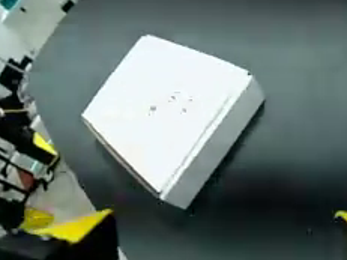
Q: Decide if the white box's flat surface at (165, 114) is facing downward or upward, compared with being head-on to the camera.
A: Up
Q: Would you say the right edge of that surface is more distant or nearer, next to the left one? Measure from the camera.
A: Nearer
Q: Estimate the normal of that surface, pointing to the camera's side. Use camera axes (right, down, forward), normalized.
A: x=-0.57, y=-0.42, z=-0.70
